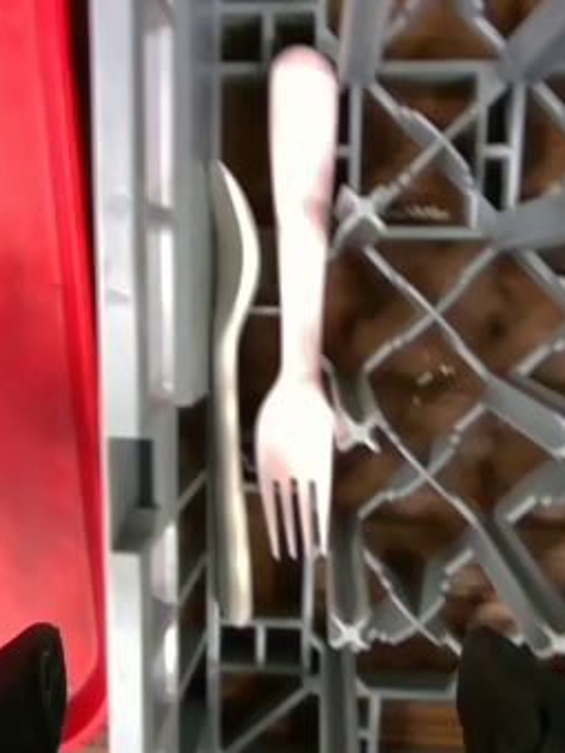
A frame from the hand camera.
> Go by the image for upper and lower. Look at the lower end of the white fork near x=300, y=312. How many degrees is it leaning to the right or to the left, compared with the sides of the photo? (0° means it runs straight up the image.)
left by 2 degrees
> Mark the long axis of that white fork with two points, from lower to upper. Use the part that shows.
x=293, y=557 and x=307, y=47
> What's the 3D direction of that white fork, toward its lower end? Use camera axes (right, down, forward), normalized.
x=-0.03, y=1.00, z=0.04
